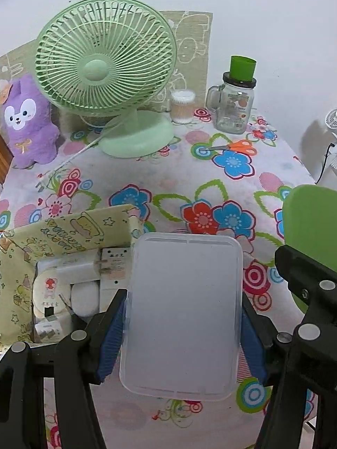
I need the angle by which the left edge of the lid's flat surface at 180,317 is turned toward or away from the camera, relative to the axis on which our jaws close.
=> 5 deg away.
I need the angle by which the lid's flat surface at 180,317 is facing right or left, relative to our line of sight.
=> 4 deg left.
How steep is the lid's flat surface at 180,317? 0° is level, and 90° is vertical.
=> 8 deg.
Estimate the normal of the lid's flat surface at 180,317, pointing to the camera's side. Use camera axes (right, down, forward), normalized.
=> (-0.12, -0.41, -0.90)
